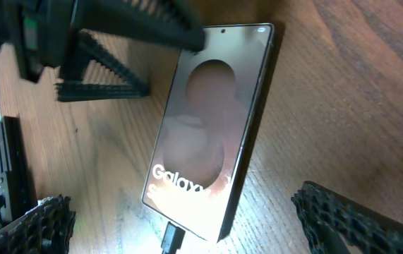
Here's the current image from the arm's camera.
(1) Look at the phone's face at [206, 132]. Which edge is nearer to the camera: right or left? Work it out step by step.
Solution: Normal (right, down, forward): (-0.50, -0.12, -0.86)
Result: right
